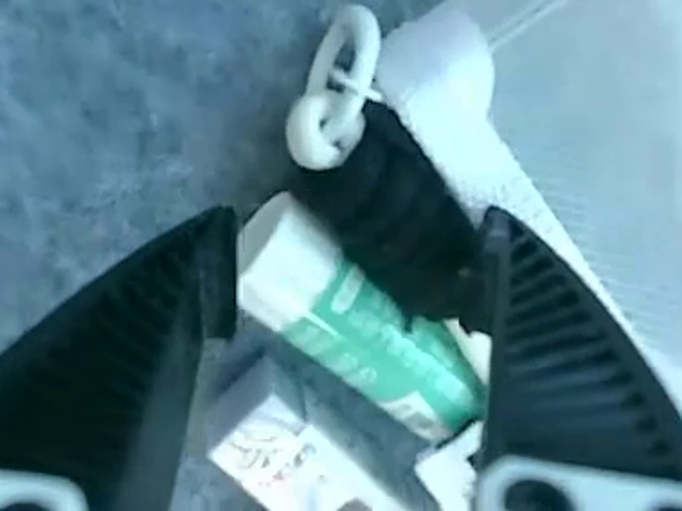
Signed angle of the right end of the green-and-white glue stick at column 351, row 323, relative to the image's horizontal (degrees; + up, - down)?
-40
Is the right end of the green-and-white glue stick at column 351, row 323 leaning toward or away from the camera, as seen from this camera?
Away.
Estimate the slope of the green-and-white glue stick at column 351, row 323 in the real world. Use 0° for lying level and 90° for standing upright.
6 deg.
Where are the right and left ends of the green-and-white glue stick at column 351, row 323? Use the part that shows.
column 473, row 425 and column 240, row 231
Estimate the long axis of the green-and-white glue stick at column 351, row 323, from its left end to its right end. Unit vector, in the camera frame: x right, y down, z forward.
x=0.68, y=0.57, z=0.45
